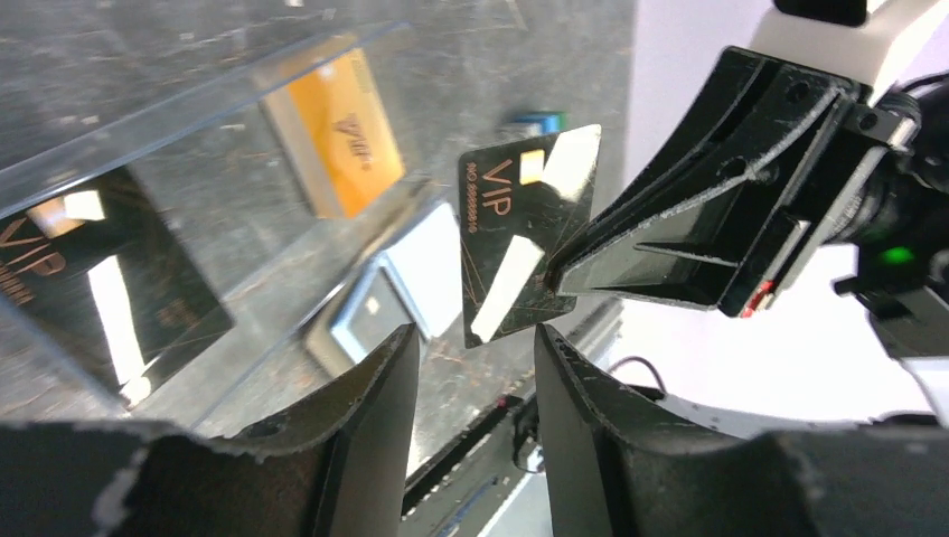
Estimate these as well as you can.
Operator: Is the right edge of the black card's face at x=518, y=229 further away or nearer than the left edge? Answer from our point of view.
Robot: Further away
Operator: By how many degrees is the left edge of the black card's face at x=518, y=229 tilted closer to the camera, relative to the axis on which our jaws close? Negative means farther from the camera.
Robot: 30
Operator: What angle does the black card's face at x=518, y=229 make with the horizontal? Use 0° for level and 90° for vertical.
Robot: 28°
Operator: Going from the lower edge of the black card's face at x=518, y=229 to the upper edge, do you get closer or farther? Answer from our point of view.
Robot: Closer
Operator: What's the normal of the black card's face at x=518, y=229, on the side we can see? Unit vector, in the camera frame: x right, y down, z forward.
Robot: [0.49, 0.42, -0.76]
